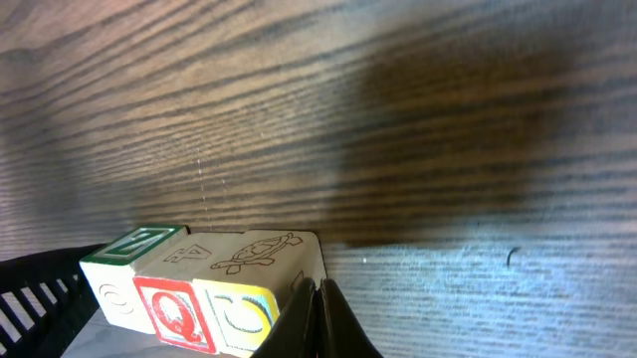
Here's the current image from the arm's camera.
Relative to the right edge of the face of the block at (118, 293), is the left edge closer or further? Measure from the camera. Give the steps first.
Normal (right, down, forward): x=-0.38, y=0.32, z=-0.87
Result: Further.

